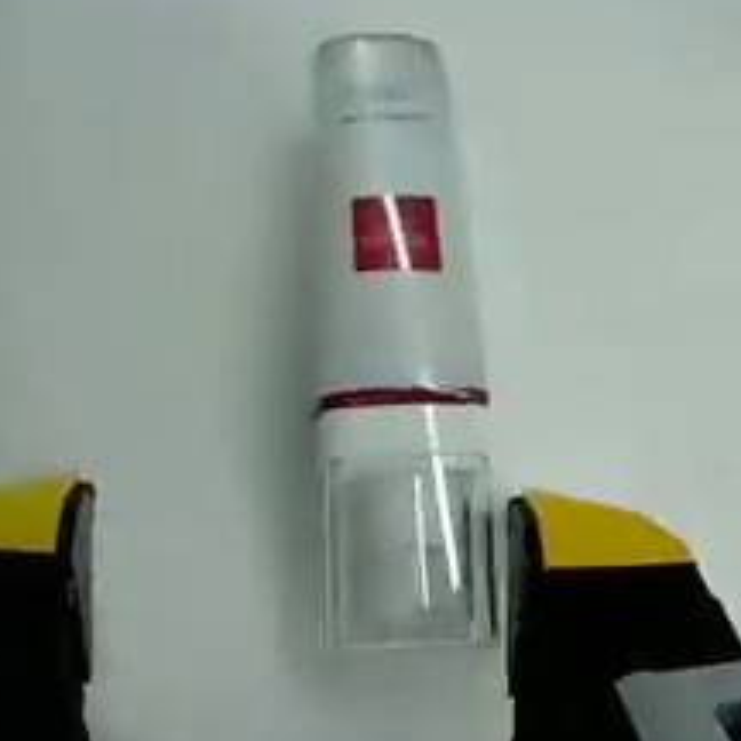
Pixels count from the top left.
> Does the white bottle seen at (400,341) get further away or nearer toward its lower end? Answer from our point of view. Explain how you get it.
Ends: lower (412,648); upper (376,33)
Axis, upper to lower (right, down, forward): x=0.04, y=0.95, z=-0.30
Result: Nearer.
